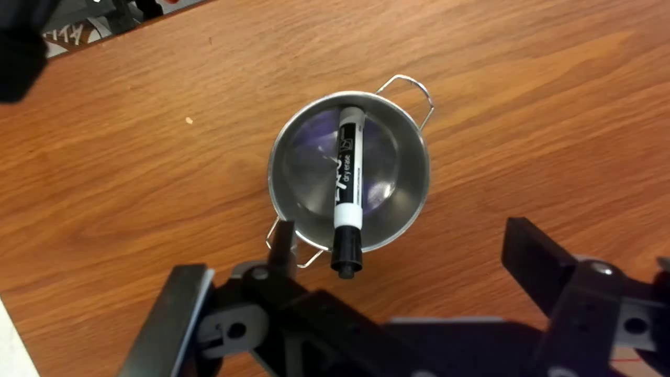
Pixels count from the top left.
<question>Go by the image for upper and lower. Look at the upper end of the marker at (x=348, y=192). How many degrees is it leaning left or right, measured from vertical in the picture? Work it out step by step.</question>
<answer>Ends: upper (x=351, y=106); lower (x=346, y=278)
Result: 2 degrees right</answer>
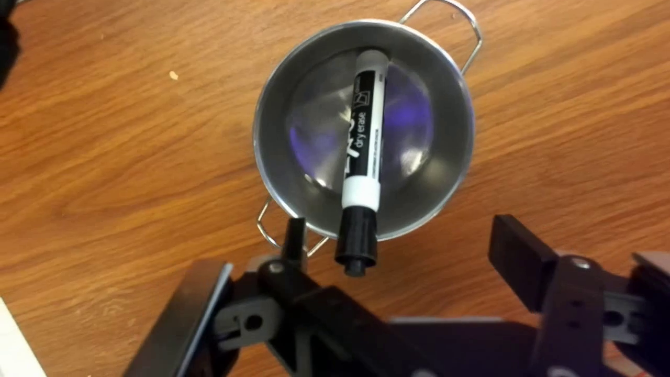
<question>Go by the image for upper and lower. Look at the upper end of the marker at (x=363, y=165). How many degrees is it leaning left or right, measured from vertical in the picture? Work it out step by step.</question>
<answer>Ends: upper (x=371, y=49); lower (x=355, y=276)
Result: 4 degrees right</answer>
